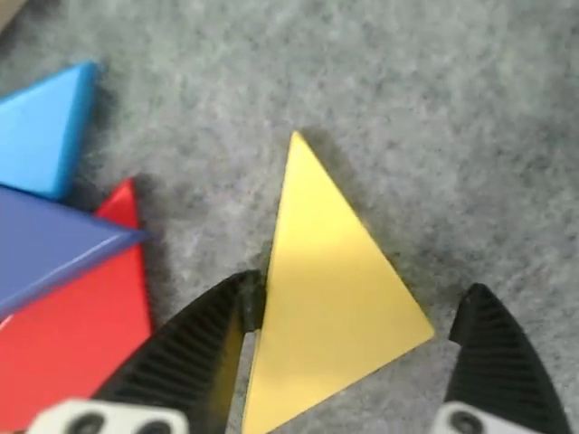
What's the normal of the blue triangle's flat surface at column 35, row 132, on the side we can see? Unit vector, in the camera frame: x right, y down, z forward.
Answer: (0.05, 0.40, -0.92)
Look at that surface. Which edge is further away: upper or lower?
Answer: the lower edge
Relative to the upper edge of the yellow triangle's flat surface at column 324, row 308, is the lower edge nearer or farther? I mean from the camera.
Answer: farther
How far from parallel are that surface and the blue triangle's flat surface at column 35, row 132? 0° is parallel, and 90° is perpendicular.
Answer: 2°
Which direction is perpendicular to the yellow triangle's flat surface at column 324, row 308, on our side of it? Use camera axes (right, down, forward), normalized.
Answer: (0.02, 0.39, -0.92)
